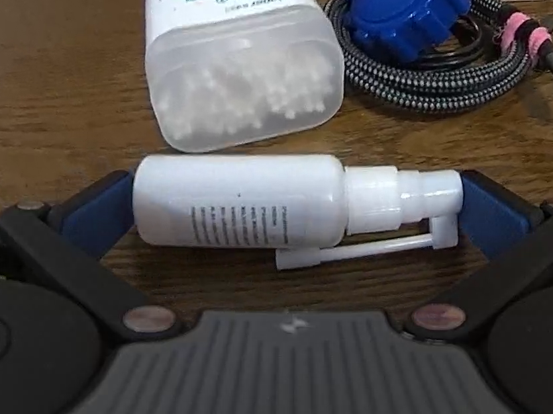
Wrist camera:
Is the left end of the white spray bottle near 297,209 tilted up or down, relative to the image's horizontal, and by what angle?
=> up by 2°
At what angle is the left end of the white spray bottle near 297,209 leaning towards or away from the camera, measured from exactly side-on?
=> towards by 9°
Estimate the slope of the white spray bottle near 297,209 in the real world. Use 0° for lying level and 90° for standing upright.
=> 10°
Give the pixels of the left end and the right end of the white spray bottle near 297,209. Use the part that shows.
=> 131,197 and 463,210
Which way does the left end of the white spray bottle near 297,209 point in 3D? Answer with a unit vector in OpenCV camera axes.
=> [-0.99, -0.05, -0.10]
